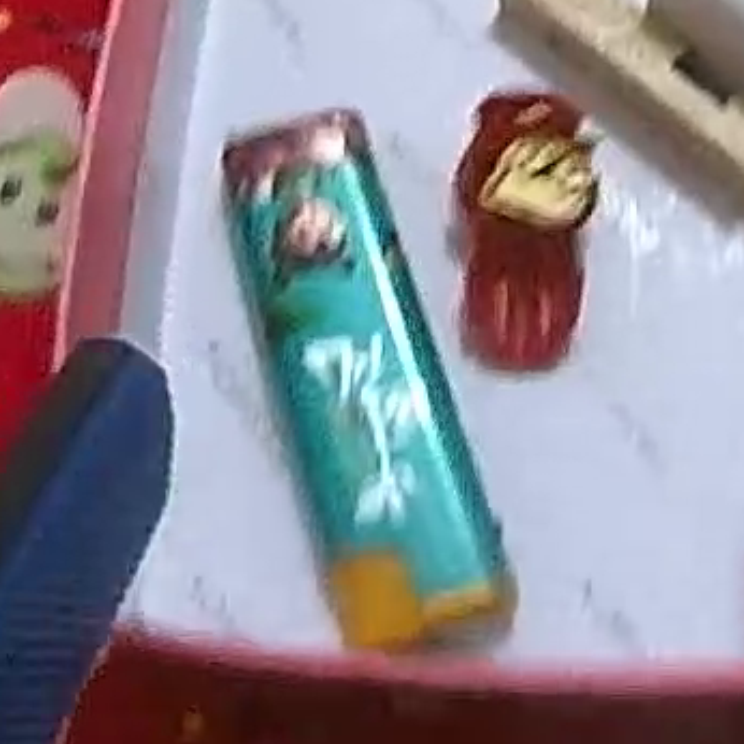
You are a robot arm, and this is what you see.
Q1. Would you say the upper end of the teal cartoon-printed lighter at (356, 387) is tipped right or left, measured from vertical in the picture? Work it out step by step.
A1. Ends: upper (281, 122); lower (439, 649)
Result: left

